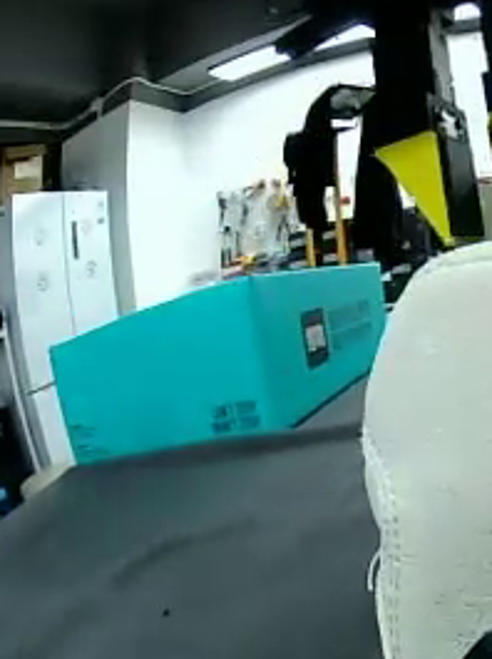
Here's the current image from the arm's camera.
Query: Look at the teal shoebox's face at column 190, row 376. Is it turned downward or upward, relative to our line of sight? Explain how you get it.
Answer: Normal (right, down, forward): [-0.51, 0.14, -0.85]
Result: Downward.
